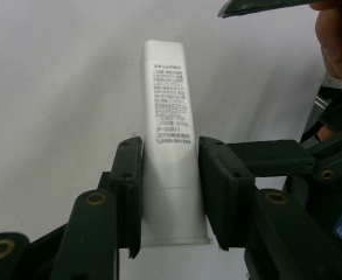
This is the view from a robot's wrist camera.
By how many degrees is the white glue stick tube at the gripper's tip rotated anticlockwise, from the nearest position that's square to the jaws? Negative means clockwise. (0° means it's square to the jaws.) 0
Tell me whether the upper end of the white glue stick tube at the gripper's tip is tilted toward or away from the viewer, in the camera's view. away
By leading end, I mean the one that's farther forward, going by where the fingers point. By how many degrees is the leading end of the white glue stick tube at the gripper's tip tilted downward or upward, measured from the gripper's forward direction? 54° up
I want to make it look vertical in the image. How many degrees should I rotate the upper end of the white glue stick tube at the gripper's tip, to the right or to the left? turn it 1° right
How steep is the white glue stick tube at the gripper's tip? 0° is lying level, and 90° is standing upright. 0°
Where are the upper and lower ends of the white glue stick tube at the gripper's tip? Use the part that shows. (167,39) and (171,245)
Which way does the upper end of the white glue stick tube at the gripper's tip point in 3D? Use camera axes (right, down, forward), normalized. (-0.02, -0.95, 0.31)
